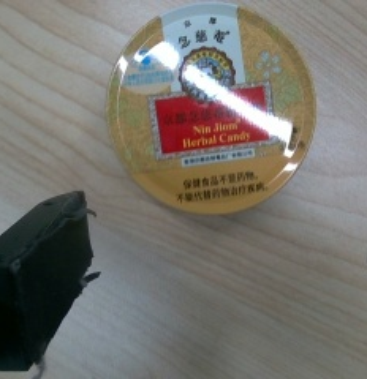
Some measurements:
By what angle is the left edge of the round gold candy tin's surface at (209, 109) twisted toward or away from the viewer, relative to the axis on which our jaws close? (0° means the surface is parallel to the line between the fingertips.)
3° toward the viewer.
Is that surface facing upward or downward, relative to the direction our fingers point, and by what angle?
14° upward.
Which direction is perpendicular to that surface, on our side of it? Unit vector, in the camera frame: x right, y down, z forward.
[0.00, 0.07, -1.00]
